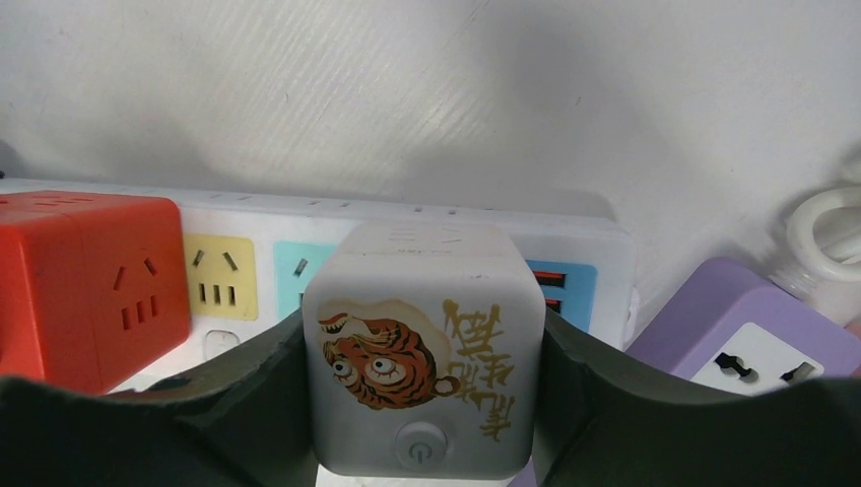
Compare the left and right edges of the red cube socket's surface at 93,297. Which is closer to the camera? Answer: The left edge.
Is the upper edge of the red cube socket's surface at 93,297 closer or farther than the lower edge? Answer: Closer.
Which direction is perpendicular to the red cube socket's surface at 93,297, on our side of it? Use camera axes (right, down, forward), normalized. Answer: [0.98, 0.08, -0.19]
